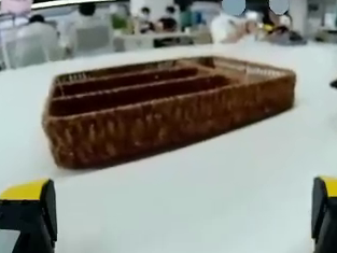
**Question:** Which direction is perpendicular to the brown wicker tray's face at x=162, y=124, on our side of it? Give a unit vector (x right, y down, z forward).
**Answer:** [0.41, 0.33, -0.85]

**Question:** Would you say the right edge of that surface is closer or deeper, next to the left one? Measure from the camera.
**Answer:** Deeper.

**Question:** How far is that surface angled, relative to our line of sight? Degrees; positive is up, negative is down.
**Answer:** -21

